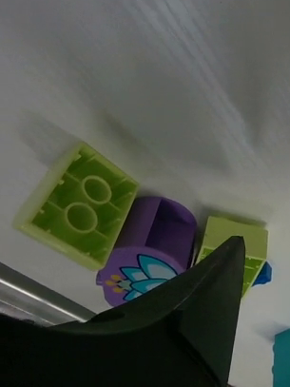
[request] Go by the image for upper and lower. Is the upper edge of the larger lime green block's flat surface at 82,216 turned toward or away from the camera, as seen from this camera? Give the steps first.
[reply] Normal (right, down, forward): [0.70, -0.36, -0.62]
Result: Away
